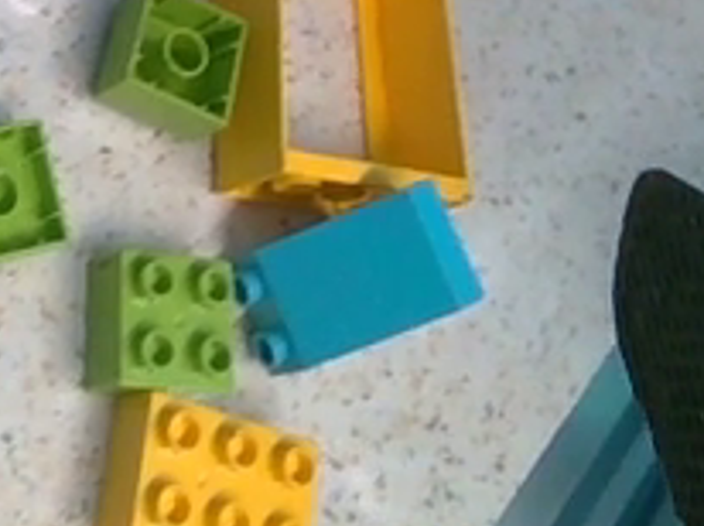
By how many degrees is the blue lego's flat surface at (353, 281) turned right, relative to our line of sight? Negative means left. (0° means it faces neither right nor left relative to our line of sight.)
-9
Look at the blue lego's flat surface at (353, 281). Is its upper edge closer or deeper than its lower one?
closer
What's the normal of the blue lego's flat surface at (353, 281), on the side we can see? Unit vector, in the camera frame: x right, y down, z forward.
x=-0.16, y=0.15, z=-0.98
